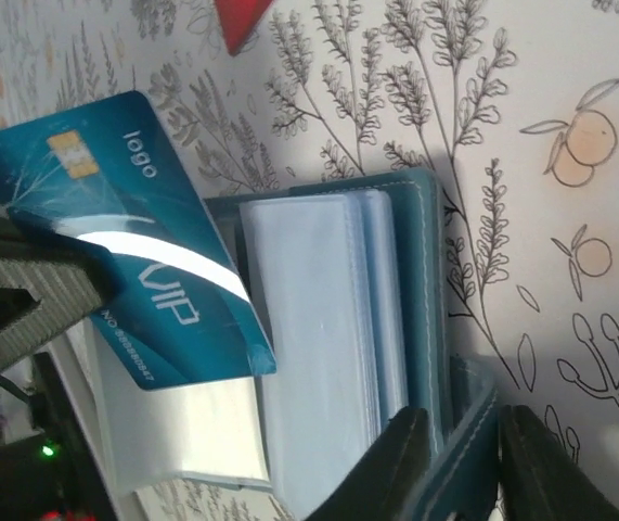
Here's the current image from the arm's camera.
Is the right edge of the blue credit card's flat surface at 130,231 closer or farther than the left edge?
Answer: closer
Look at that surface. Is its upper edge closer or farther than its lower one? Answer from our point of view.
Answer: closer
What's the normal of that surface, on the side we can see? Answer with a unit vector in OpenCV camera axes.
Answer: x=-0.31, y=0.42, z=-0.85
